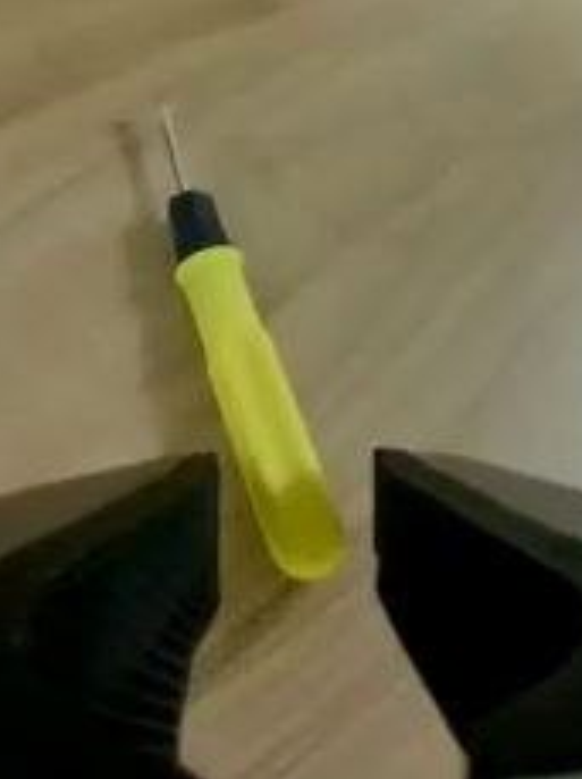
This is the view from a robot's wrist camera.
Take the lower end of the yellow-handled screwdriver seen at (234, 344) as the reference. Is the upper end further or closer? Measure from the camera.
Further.

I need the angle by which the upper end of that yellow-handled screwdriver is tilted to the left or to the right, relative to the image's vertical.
19 degrees to the left.

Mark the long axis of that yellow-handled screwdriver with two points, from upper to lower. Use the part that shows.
(162, 119) and (320, 578)

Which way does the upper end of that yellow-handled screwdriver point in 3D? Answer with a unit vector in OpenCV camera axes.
x=-0.35, y=-0.91, z=0.22

